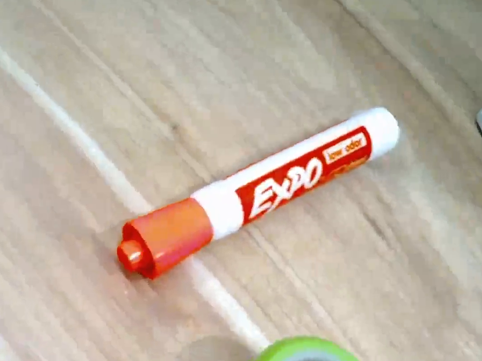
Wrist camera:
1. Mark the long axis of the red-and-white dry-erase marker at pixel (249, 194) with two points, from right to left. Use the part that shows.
(396, 121) and (120, 263)
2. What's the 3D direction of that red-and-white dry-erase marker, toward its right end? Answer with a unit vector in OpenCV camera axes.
[0.74, -0.35, 0.57]
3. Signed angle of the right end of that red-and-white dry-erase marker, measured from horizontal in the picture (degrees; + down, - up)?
-27
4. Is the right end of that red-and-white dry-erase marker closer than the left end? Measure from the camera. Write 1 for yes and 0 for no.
0
